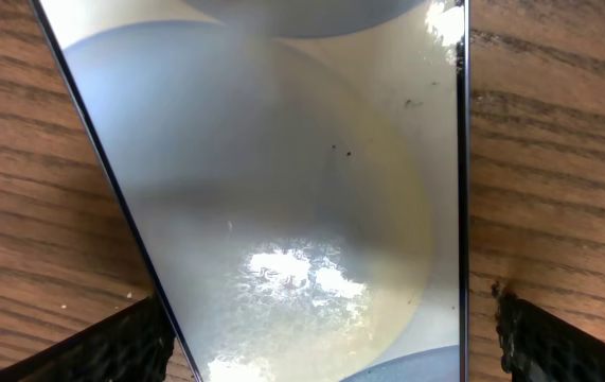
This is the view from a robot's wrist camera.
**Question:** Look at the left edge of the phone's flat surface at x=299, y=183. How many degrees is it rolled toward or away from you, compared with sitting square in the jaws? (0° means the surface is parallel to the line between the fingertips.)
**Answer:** Toward by 1°

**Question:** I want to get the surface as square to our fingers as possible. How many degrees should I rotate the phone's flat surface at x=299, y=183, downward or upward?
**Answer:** Turn it down by 5°

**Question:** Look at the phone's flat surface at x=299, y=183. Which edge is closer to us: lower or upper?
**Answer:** Upper

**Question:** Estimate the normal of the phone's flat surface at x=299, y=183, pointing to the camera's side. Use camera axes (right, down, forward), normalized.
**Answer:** [-0.09, 0.36, -0.93]

